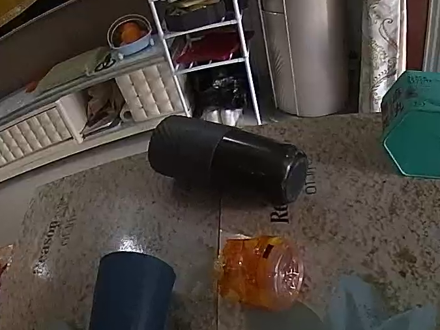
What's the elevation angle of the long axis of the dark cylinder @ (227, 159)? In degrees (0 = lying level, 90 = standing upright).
5°

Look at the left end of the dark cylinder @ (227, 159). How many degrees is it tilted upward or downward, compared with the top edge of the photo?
Up by 12°

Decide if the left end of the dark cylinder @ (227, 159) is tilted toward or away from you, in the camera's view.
Away

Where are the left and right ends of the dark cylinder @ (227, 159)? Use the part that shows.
(148, 145) and (305, 178)

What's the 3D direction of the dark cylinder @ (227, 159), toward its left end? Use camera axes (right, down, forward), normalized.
x=-0.86, y=-0.21, z=0.47

